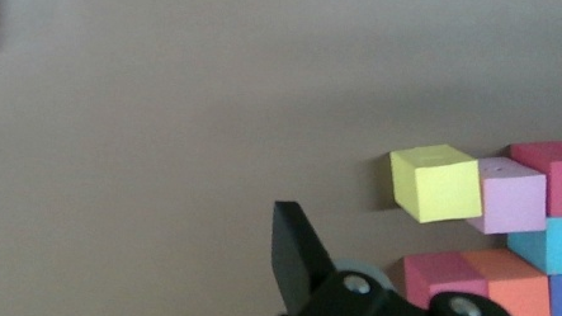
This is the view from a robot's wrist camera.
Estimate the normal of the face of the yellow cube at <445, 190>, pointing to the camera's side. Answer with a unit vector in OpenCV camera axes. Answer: [0.21, 0.31, -0.93]
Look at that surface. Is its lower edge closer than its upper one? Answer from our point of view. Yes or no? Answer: no
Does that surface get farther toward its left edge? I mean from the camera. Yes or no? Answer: no
